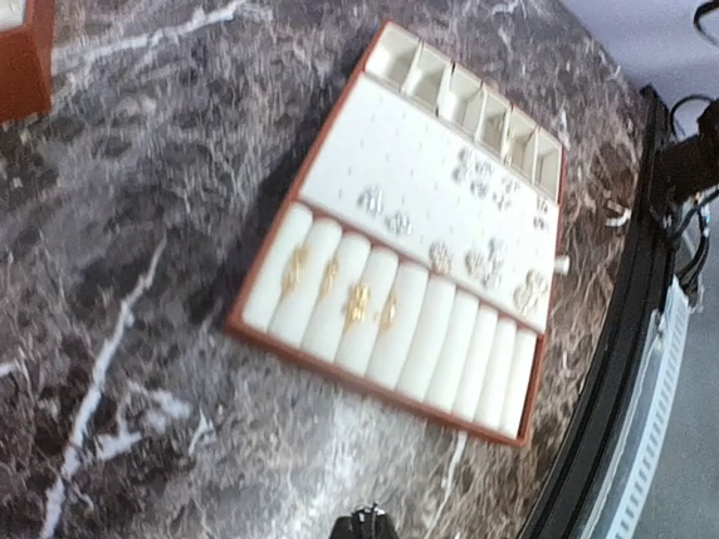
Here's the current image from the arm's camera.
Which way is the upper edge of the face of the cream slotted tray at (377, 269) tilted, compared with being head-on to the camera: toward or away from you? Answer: away from me
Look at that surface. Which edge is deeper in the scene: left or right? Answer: the right edge
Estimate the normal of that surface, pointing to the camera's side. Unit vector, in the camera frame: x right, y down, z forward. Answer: [0.40, -0.28, -0.87]
